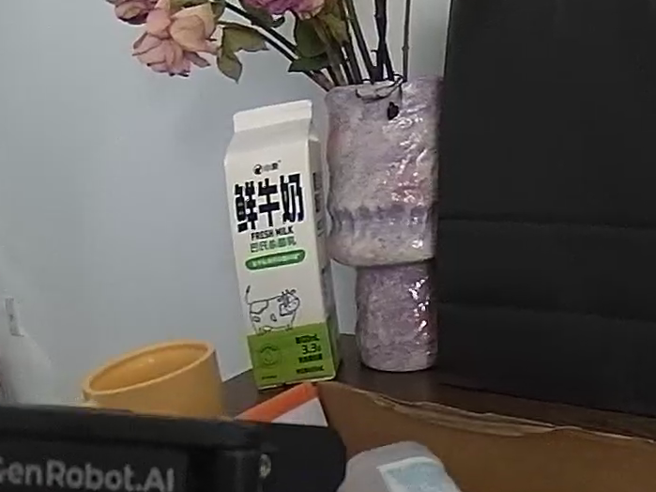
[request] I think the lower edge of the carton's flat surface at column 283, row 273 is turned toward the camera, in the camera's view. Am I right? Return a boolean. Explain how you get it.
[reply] Normal (right, down, forward): [-0.12, 0.12, -0.99]
Result: false
